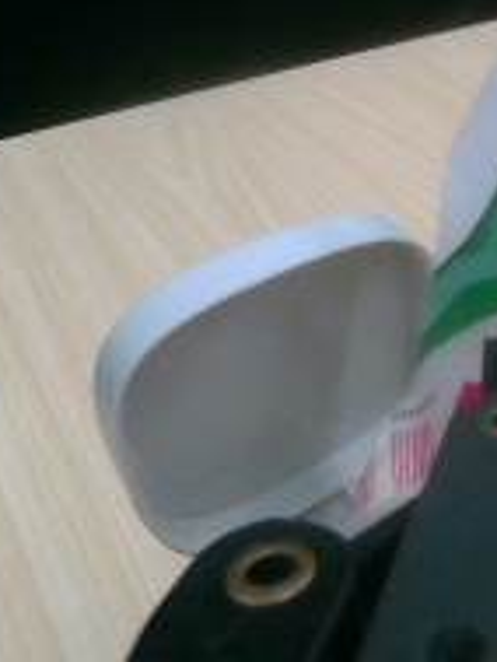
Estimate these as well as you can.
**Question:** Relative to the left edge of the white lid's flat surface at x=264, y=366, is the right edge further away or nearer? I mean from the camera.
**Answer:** further away

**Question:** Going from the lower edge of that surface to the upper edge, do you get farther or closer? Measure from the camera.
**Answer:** closer

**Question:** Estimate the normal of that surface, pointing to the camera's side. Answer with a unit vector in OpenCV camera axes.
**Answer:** x=0.46, y=0.64, z=-0.62

